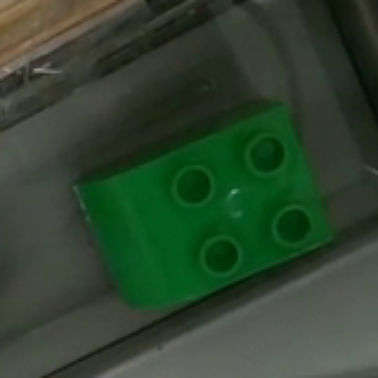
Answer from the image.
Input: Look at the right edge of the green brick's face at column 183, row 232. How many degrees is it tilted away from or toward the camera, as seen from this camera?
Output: 11 deg away from the camera
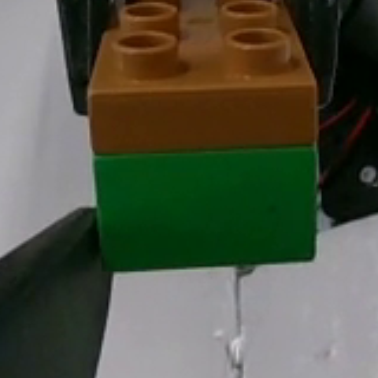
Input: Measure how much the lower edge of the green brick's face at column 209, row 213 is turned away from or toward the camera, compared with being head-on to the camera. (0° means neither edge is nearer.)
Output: 29 deg away from the camera
